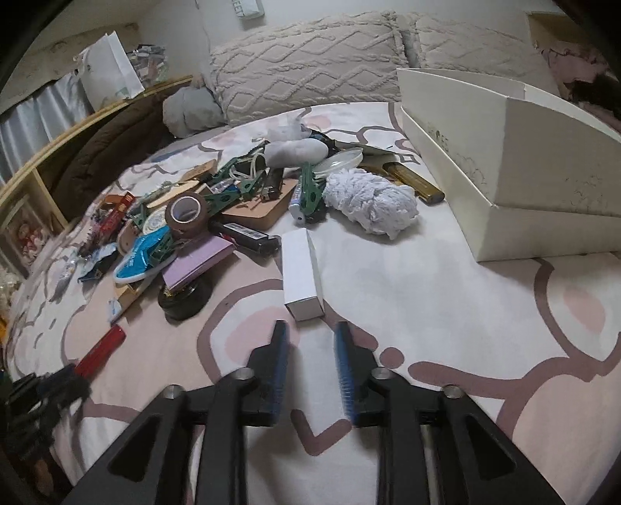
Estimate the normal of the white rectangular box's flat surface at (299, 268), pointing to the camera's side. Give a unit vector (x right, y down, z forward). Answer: (-0.25, -0.73, -0.64)
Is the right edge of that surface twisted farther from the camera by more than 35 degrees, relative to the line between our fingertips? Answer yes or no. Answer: No
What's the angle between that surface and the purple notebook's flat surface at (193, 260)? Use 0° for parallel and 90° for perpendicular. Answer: 10 degrees
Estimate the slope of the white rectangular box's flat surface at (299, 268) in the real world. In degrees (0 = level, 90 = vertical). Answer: 3 degrees
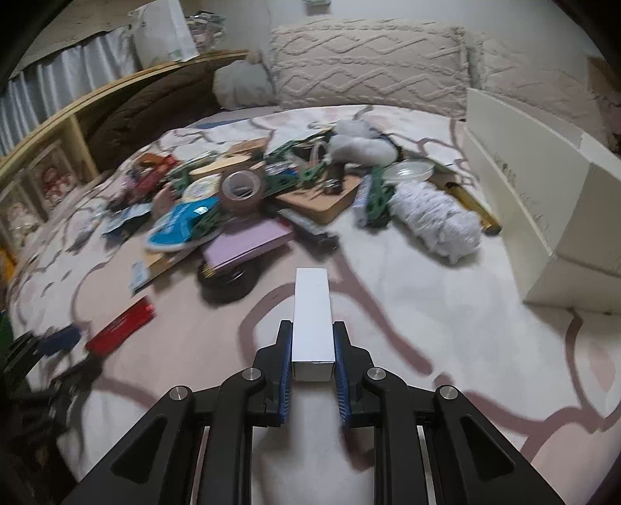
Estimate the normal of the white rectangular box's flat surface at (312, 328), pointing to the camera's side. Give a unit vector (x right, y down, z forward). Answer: (-0.02, -0.86, -0.52)
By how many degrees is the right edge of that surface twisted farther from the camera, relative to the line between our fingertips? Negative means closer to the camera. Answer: -1
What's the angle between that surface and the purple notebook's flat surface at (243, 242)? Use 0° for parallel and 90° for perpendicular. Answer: 9 degrees
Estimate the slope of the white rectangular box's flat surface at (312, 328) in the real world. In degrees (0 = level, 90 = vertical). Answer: 10 degrees
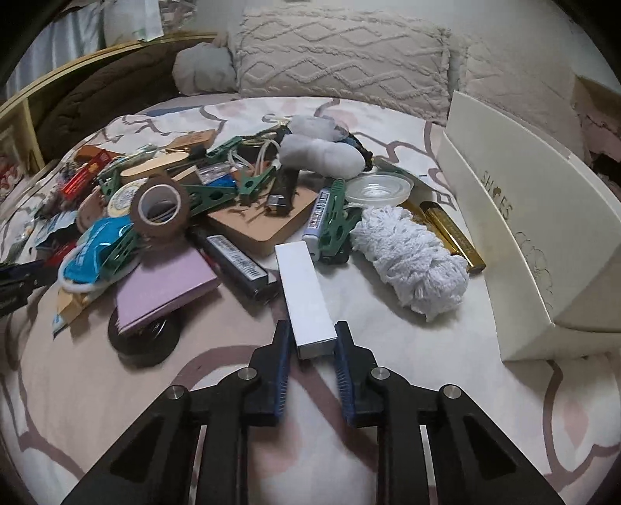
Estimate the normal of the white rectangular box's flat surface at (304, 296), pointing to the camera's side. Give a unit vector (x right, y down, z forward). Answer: (-0.06, -0.68, -0.73)
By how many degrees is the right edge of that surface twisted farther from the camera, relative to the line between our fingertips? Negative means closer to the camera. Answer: -3
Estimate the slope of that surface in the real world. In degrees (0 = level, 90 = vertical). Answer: 6 degrees
